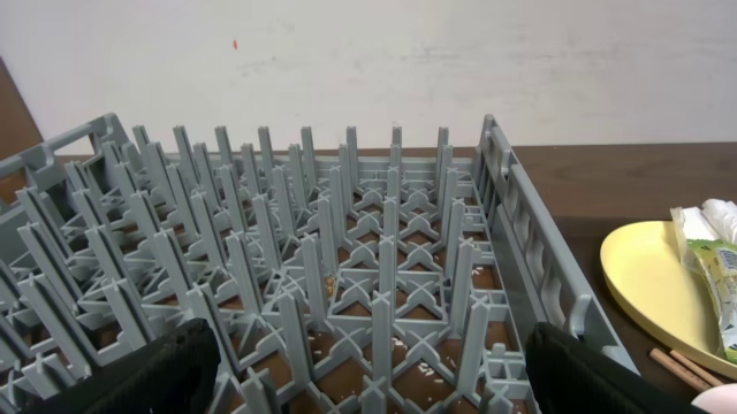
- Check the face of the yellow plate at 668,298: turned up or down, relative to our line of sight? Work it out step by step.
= Normal (right, down, forward): x=0.00, y=-0.85, z=-0.53
Result: Up.
